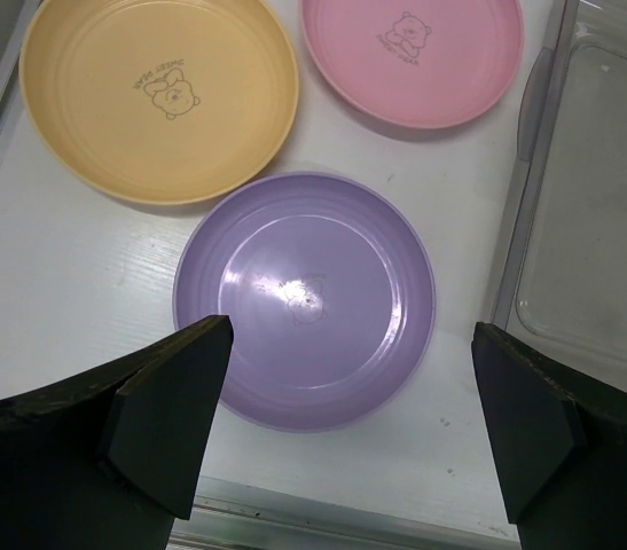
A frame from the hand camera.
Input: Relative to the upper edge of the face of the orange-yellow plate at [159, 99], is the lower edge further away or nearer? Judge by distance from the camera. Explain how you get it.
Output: Normal (right, down, forward): [0.06, -0.11, -0.99]
Result: Nearer.
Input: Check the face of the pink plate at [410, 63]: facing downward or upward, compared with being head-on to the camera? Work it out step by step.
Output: Normal (right, down, forward): [0.07, -0.10, -0.99]
Result: Upward.
